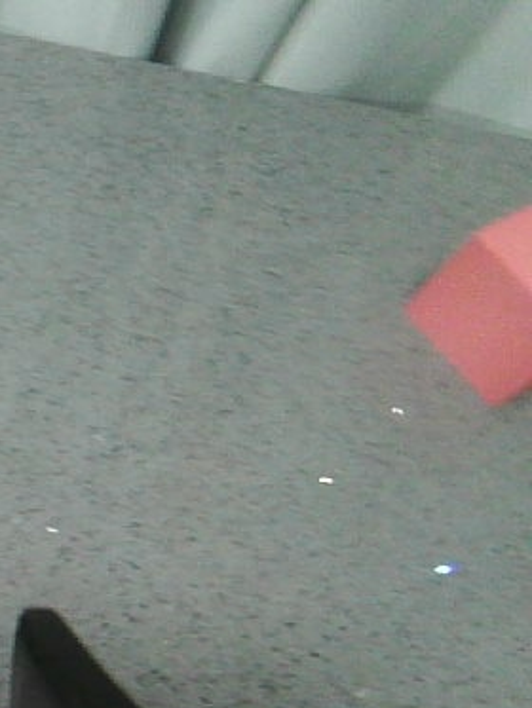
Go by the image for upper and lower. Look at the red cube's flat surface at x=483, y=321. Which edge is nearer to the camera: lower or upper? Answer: upper
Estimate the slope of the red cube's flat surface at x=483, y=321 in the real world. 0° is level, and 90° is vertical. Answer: 89°
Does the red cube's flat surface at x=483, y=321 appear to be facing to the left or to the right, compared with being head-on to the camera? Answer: left
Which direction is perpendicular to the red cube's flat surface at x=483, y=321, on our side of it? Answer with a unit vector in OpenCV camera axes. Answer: x=-0.73, y=0.37, z=-0.57
